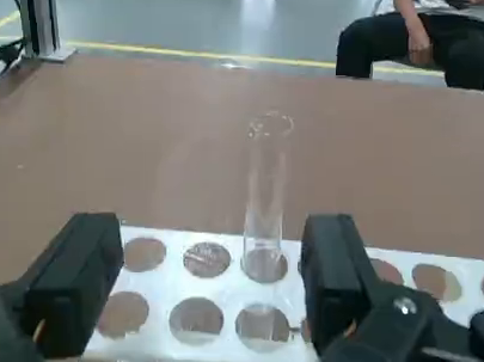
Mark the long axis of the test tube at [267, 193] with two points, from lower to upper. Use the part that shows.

[259, 282] and [274, 111]

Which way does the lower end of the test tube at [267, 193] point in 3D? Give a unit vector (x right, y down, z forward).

(-0.04, 0.74, 0.67)

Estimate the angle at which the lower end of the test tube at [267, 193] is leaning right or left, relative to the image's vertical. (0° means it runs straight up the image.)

5 degrees left

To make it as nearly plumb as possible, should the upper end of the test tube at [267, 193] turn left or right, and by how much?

Turn it 1 degree right

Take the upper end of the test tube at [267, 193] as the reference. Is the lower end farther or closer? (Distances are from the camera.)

Farther

